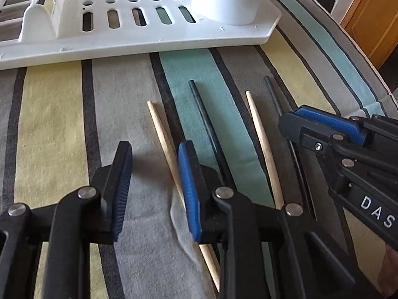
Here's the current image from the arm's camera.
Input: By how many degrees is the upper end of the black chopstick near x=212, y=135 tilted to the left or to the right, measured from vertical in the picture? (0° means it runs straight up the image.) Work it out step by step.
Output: Ends: upper x=190, y=80; lower x=231, y=190
Result: left by 21 deg
